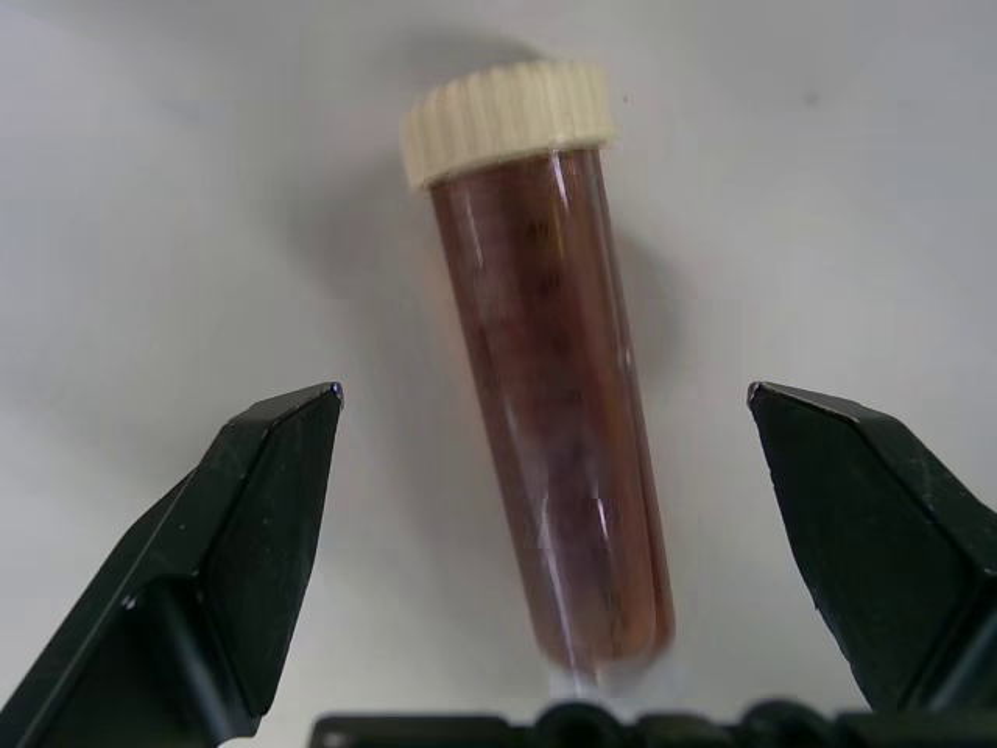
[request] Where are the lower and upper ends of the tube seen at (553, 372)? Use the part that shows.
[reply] (621, 678) and (485, 69)
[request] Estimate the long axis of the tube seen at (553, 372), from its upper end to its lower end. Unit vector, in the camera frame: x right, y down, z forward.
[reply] (0.23, 0.95, 0.19)
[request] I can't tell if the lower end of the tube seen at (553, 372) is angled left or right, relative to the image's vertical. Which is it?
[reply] right
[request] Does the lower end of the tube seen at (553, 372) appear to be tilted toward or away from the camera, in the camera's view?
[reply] away from the camera
